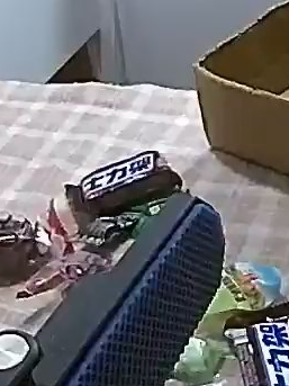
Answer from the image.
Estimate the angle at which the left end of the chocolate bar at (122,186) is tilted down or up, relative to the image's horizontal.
21 deg down
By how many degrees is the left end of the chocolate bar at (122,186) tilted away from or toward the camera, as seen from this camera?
2 deg toward
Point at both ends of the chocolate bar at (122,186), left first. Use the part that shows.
(69,206) and (175,165)
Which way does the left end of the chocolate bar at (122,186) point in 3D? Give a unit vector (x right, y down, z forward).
x=-0.93, y=0.37, z=-0.06
